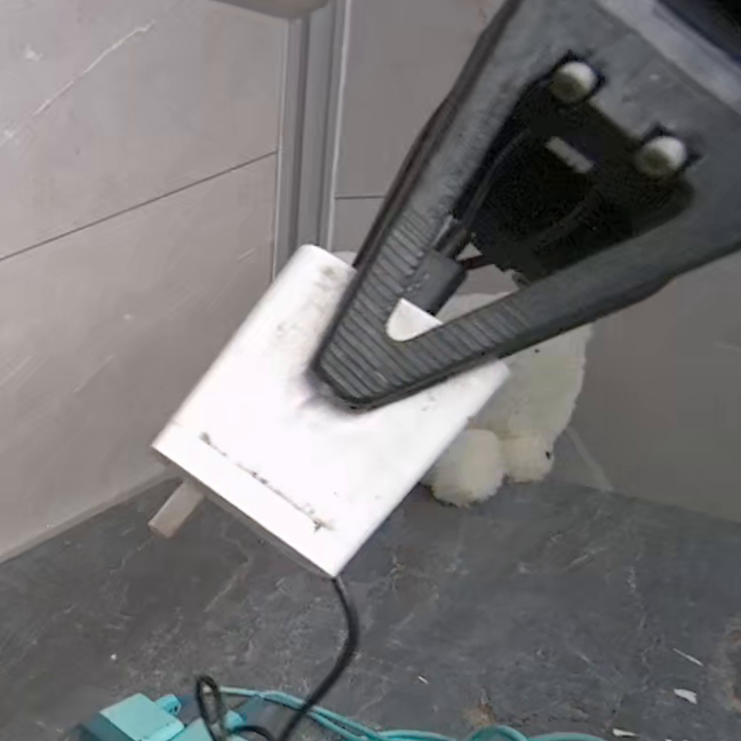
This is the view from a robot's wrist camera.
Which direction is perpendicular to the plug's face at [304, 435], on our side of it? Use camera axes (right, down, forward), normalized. [0.27, -0.17, -0.95]
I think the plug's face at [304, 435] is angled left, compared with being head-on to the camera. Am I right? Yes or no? no
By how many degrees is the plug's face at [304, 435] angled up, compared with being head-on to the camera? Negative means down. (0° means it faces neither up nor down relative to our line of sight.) 6
